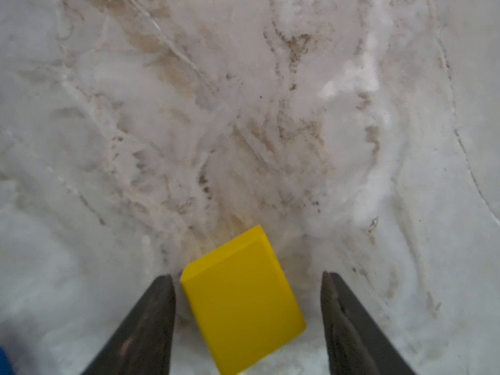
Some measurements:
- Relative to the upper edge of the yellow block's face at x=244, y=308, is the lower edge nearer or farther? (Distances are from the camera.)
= Farther.
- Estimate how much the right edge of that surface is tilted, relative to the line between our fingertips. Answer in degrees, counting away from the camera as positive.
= 5
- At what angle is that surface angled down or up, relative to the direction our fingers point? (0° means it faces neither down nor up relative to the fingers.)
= 33° up.
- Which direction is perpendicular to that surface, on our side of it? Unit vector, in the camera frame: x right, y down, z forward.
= (0.09, 0.07, -0.99)
